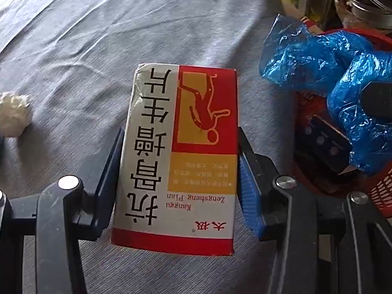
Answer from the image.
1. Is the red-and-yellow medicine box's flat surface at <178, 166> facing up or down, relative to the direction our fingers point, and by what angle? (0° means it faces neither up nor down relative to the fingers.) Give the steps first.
Normal (right, down, forward): (0.09, -0.21, -0.97)
Fingers: (-0.09, -0.54, 0.84)
Result: up by 45°
